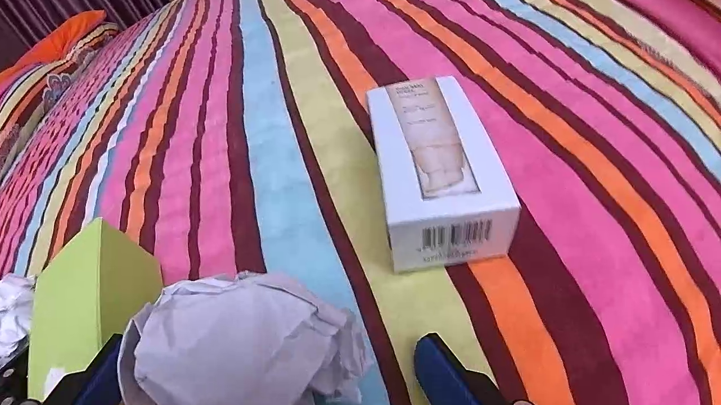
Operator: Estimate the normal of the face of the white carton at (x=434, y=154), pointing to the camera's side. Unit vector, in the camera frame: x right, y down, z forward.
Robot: x=-0.18, y=-0.63, z=-0.75
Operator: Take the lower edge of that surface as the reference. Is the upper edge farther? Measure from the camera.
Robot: yes
